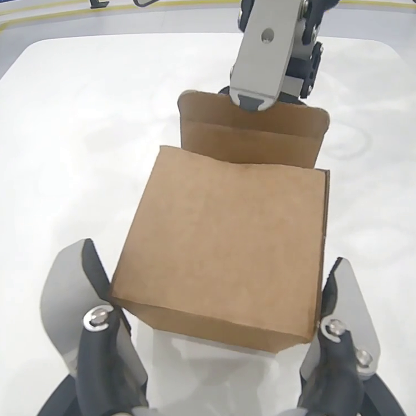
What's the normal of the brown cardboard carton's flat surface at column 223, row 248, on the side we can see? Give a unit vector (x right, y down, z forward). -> (-0.04, -0.69, -0.72)
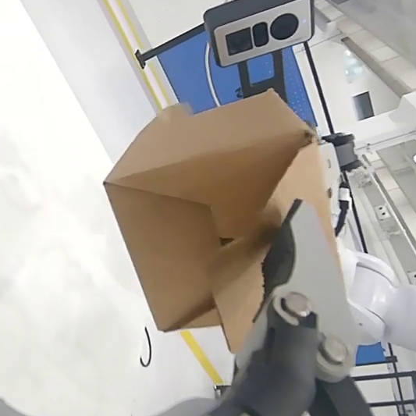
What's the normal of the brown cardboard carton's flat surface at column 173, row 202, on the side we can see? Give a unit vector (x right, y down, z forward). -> (-0.03, 0.38, -0.92)
